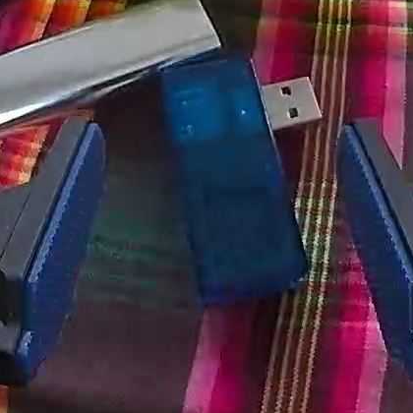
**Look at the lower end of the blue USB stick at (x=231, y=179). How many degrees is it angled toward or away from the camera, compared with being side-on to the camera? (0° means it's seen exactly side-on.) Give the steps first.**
Ends: lower (x=261, y=299); upper (x=203, y=58)
Axis, upper to lower (right, down, forward): x=0.19, y=0.93, z=-0.32
Result: toward the camera by 22 degrees

